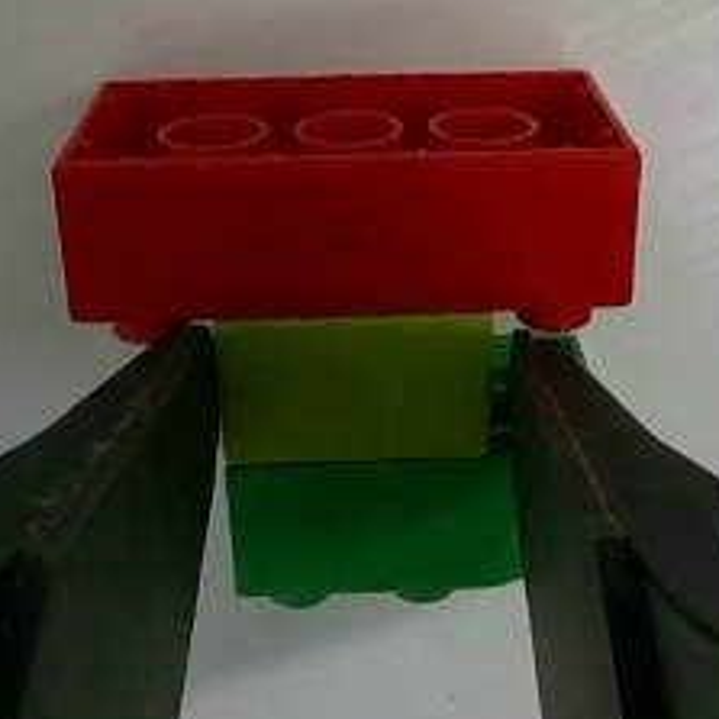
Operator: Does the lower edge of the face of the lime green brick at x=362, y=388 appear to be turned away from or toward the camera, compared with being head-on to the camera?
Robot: Away from the camera
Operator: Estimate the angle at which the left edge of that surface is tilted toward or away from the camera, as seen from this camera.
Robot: 3 deg away from the camera
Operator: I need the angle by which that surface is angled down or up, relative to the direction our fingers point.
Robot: 31 deg up
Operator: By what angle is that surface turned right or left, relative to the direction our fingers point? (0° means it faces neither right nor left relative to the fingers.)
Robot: 1 deg left
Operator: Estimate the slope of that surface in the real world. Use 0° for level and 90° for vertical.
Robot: 5 deg
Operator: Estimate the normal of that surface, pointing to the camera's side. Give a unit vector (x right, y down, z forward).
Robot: x=-0.05, y=0.44, z=-0.90
